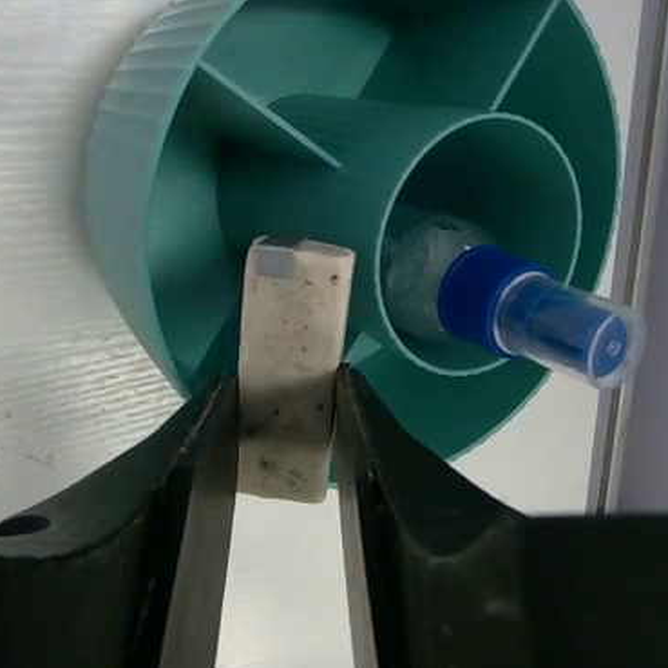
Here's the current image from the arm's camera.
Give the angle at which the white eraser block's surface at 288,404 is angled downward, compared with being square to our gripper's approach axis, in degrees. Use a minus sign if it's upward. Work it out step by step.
Normal (right, down, forward): (-0.05, 0.31, -0.95)
Fingers: (-0.02, -0.80, 0.60)
Result: -35

